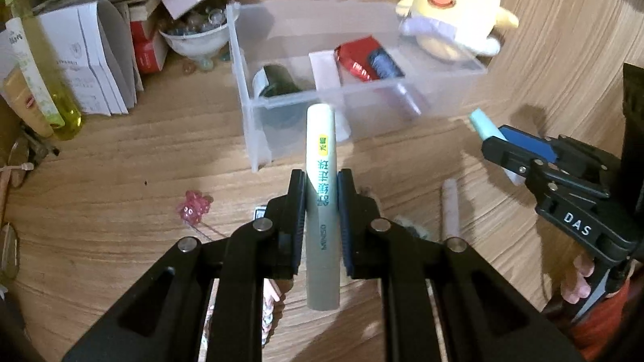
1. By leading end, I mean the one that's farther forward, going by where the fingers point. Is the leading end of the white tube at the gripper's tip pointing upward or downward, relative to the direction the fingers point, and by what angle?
Up by 41 deg.
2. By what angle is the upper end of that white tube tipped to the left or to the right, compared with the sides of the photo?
Left by 1 deg.
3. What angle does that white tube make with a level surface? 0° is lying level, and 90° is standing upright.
10 deg.
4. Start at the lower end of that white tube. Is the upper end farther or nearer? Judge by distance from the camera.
Farther.
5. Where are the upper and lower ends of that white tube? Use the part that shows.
(320, 103) and (324, 310)
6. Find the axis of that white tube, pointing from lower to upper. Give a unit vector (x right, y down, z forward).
(-0.02, -0.95, 0.32)
